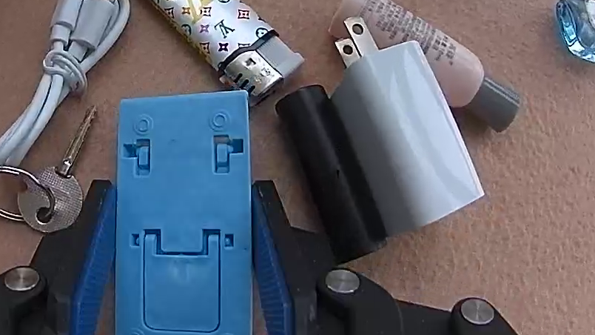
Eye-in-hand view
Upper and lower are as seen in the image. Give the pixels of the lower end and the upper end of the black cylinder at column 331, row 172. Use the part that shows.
column 361, row 257 and column 298, row 88

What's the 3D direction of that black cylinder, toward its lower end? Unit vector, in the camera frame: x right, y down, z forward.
[0.35, 0.93, -0.16]

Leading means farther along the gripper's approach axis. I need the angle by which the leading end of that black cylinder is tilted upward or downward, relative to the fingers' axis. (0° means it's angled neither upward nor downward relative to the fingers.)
49 deg upward

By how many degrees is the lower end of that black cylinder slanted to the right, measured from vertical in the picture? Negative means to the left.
20

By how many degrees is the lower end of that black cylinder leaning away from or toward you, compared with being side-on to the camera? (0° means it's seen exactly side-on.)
7 deg toward me

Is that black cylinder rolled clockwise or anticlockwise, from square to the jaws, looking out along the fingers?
anticlockwise

